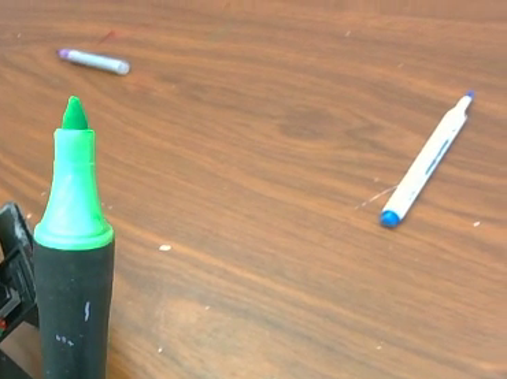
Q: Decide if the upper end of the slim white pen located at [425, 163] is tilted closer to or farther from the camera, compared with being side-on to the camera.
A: Farther.
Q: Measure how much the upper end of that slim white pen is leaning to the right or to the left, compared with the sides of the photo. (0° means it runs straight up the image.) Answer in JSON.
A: {"direction": "right", "degrees": 33}
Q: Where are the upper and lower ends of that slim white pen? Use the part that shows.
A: [473, 92] and [384, 226]
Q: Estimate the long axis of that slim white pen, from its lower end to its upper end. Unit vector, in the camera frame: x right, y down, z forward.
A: x=0.49, y=-0.75, z=0.45
